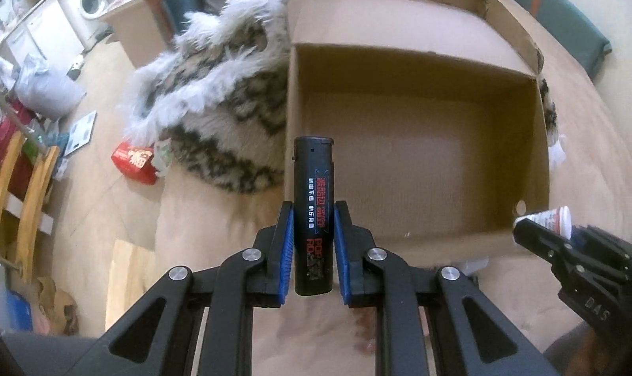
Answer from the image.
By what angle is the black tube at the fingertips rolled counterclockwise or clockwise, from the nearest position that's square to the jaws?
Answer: CW by 1 degree.
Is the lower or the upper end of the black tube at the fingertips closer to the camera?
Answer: Upper.
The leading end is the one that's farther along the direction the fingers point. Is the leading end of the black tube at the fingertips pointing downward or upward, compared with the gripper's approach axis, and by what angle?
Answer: Up by 68 degrees.
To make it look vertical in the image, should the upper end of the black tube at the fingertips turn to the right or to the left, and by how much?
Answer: Turn it left by 1 degree.
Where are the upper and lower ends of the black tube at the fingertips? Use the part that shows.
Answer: [315, 137] and [312, 295]
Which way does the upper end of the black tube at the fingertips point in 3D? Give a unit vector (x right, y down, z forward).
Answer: (0.02, -1.00, -0.07)
